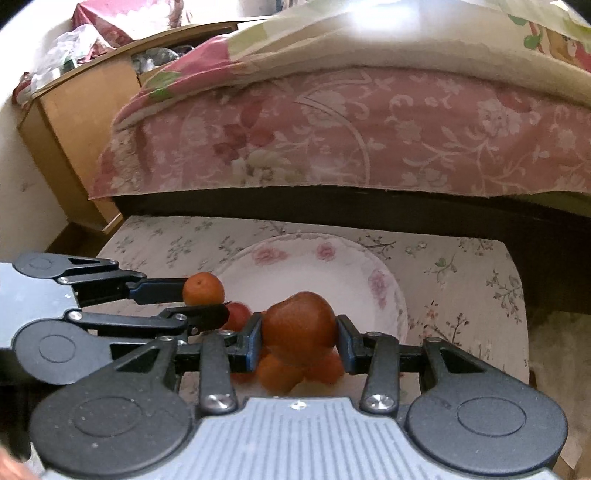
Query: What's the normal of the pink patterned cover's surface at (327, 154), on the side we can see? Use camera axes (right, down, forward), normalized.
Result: x=-0.42, y=0.41, z=-0.81
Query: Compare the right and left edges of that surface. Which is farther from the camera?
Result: the left edge
